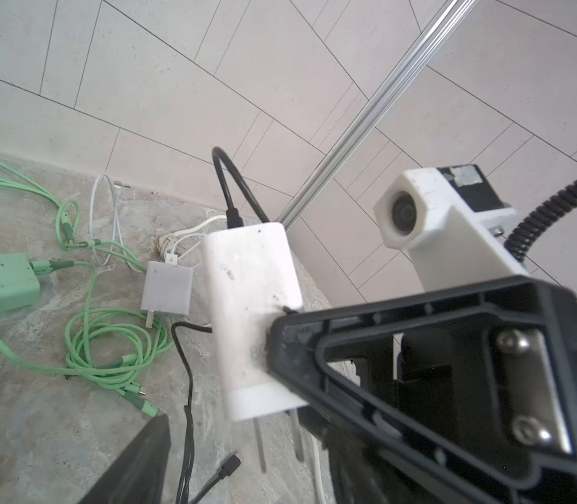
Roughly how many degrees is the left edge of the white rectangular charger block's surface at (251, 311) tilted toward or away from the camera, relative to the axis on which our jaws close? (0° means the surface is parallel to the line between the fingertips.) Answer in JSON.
{"direction": "toward", "degrees": 2}
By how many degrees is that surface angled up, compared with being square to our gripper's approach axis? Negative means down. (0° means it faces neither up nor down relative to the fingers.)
45
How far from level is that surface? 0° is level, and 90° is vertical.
46 degrees
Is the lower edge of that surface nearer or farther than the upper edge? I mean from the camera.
nearer
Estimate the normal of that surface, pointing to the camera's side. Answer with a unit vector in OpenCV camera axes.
[0.17, -0.37, -0.92]
